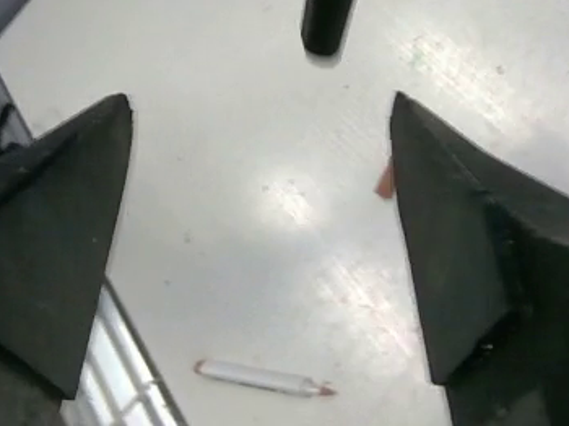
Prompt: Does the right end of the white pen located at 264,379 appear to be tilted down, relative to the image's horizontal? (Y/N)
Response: Y

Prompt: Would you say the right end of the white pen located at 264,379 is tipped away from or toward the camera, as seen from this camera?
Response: toward the camera

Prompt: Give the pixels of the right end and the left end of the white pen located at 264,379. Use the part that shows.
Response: 335,392 and 194,365

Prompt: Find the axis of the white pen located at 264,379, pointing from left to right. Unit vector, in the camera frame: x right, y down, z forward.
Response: (0.88, 0.04, -0.48)

